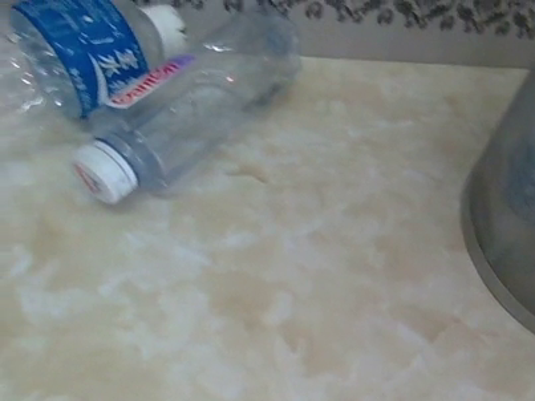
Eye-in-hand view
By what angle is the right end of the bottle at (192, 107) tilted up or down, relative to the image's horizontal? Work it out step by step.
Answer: Ends: right (293, 26); left (89, 191)
Result: Up by 39 deg
